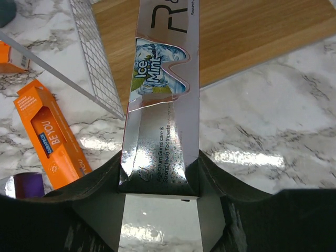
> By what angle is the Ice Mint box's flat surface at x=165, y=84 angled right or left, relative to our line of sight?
1° right
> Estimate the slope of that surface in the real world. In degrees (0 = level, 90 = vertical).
12°
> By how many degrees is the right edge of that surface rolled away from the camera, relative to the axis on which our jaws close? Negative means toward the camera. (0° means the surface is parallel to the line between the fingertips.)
2
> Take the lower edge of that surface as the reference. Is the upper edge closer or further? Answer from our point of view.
further
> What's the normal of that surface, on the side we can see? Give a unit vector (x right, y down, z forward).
(0.02, -0.29, -0.96)
